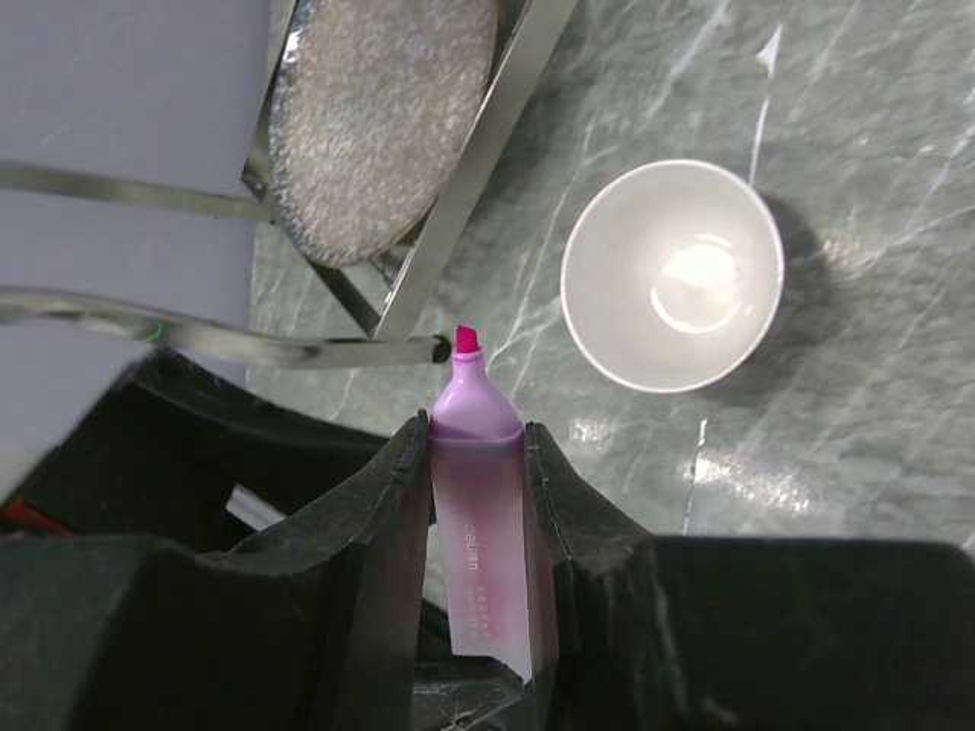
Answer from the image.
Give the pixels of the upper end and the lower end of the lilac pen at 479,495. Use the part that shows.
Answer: 467,326 and 493,684
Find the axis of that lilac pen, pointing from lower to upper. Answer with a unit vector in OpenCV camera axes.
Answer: (-0.06, -0.94, -0.33)
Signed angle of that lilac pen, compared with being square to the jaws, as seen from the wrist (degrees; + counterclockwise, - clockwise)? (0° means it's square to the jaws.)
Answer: 3
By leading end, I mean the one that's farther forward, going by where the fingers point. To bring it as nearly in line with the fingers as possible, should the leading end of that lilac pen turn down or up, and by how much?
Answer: Turn it 59° down
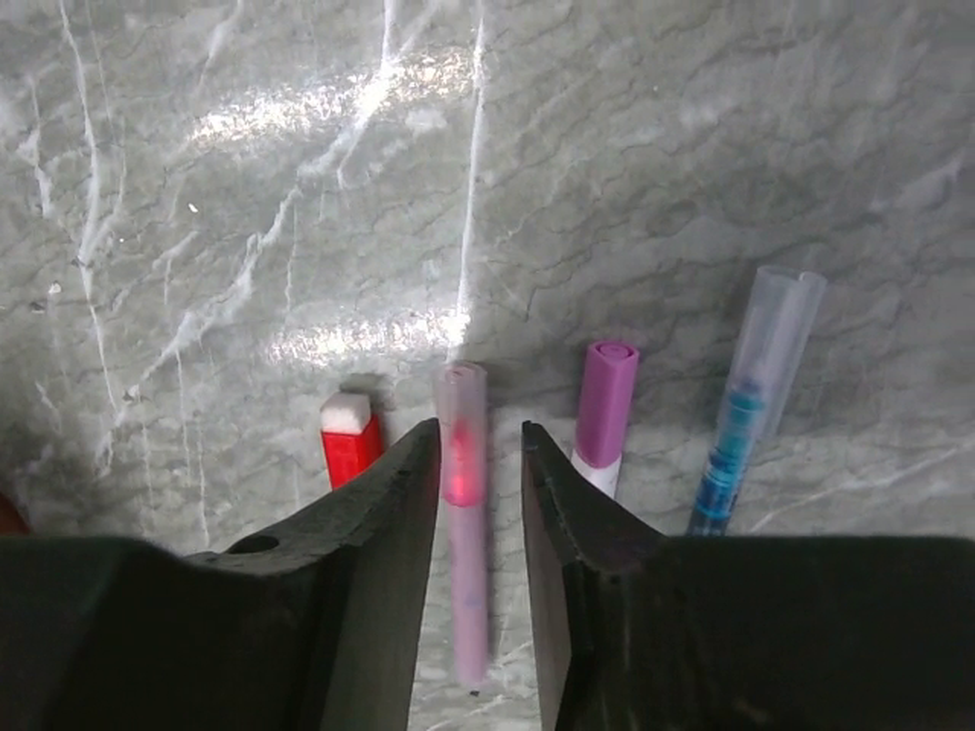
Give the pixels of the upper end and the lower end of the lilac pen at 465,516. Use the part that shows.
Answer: 459,361 and 473,690
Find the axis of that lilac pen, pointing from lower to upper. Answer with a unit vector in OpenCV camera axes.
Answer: (-0.01, -0.88, -0.47)
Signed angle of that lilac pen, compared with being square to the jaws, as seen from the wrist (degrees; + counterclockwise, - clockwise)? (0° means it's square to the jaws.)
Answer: 0
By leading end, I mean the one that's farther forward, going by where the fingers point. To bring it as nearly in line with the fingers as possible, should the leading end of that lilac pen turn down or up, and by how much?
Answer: Turn it 68° down
